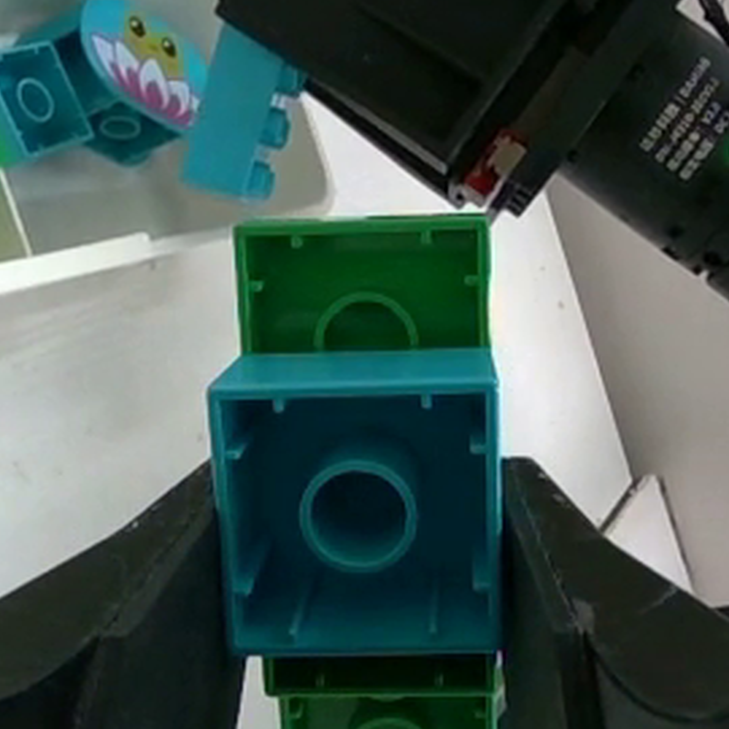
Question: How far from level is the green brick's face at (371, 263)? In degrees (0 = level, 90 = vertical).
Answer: 68 degrees.

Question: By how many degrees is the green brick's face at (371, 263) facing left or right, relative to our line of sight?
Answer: Left by 5 degrees.

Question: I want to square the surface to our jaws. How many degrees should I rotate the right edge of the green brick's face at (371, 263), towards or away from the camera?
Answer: Turn it away from the camera by 2 degrees.

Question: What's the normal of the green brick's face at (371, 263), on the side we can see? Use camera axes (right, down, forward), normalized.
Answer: [-0.10, 0.21, -0.97]

